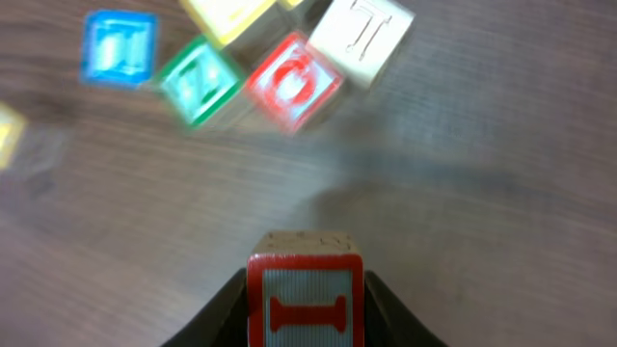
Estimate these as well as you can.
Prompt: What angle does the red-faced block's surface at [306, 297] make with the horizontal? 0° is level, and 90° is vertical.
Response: 10°

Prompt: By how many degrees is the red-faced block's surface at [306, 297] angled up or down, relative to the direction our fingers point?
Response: 24° up

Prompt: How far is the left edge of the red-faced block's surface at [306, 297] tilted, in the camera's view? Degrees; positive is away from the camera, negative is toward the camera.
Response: 0

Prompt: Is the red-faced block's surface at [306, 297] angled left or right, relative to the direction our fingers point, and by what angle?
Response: 0°

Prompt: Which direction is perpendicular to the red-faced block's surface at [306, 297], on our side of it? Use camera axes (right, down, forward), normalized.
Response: x=0.00, y=0.01, z=-1.00

